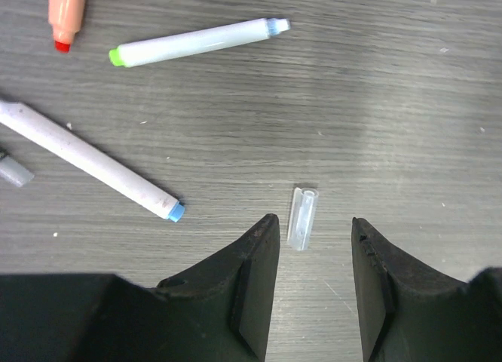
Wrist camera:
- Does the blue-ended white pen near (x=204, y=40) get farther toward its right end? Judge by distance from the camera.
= no
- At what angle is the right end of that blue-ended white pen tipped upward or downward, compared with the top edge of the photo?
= 11° upward
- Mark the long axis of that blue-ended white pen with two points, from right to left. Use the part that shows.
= (x=289, y=24) and (x=110, y=59)
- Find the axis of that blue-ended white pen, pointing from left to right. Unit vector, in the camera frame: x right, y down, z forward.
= (0.96, -0.20, -0.17)
